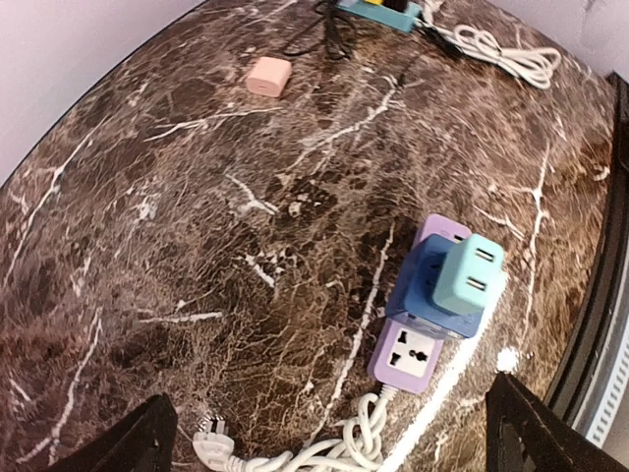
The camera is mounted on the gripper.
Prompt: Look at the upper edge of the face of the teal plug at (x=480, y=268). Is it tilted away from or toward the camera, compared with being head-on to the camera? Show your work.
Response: Normal (right, down, forward): (-0.03, -0.32, -0.95)
Result: away

